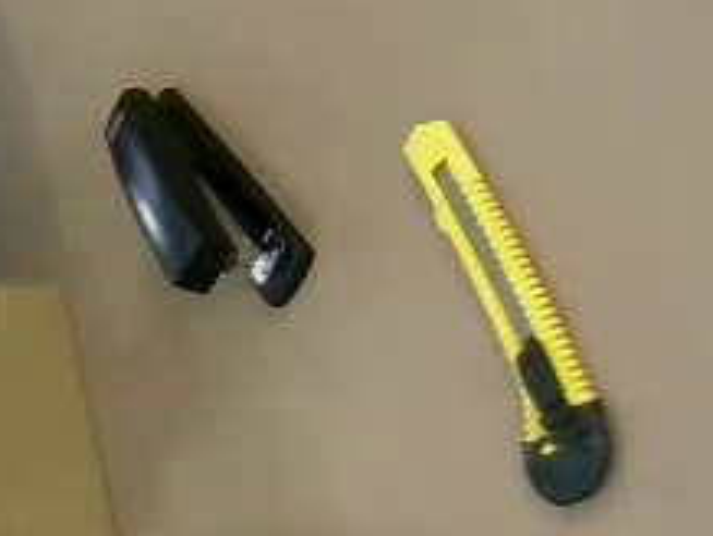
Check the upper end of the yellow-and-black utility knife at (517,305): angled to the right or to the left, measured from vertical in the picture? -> To the left.
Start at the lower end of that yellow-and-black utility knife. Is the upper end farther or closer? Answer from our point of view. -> Farther.
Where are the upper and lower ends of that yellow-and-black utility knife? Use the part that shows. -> (427,121) and (592,496)
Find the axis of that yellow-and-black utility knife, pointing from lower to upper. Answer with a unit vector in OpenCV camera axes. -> (-0.39, -0.85, 0.35)
